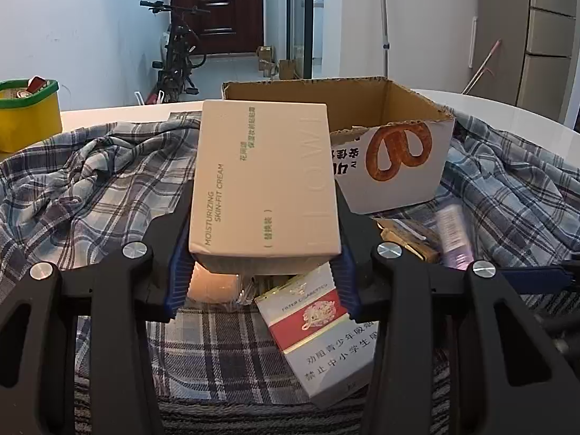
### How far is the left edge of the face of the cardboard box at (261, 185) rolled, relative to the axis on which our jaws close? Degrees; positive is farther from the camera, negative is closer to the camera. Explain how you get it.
Normal (right, down, forward): [0.11, -0.26, -0.96]
Line between the fingertips: [0.99, -0.01, 0.10]
Result: -1

